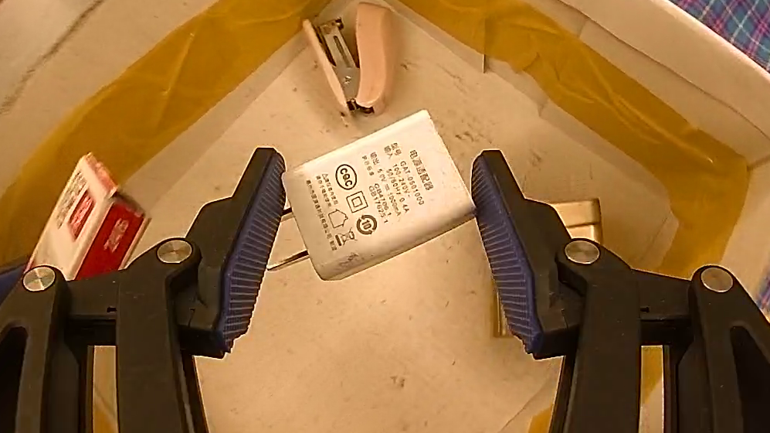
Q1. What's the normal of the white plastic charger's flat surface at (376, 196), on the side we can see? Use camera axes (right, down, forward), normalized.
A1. x=-0.10, y=-0.19, z=-0.98

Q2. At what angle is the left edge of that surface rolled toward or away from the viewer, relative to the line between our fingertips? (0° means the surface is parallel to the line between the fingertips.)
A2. Away from the viewer by 7 degrees

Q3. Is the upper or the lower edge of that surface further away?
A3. The upper edge

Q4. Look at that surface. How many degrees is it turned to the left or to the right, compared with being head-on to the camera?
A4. To the left by 7 degrees

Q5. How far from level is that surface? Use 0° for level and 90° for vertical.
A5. 4 degrees

